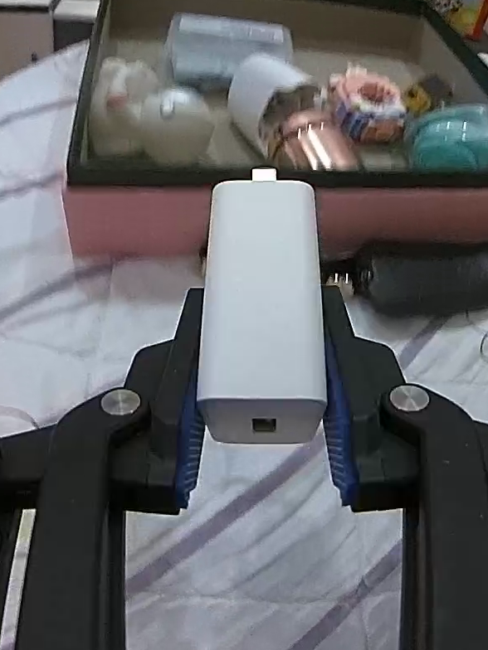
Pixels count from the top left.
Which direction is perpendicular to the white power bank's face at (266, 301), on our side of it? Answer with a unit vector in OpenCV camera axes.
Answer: (0.00, -0.43, -0.90)
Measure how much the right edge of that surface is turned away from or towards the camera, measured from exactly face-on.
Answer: away from the camera by 3°
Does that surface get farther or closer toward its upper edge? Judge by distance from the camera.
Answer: farther
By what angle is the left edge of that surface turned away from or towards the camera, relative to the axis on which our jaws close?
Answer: towards the camera by 1°
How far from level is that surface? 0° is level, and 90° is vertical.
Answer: 10°
